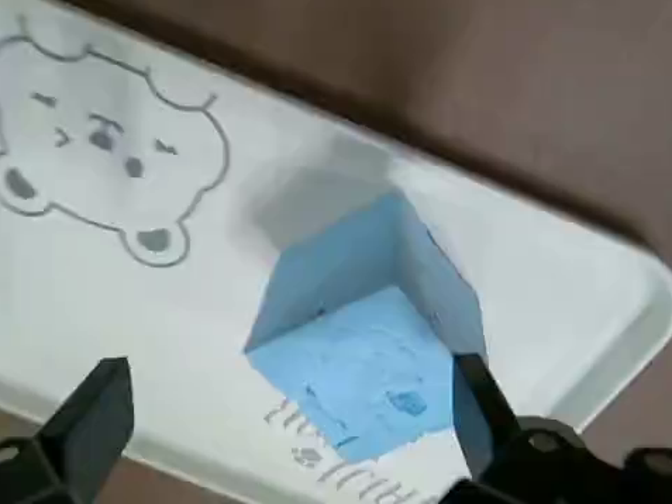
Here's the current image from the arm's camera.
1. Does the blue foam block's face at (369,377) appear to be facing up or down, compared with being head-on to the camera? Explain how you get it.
Normal (right, down, forward): (-0.12, 0.52, -0.84)
Result: down
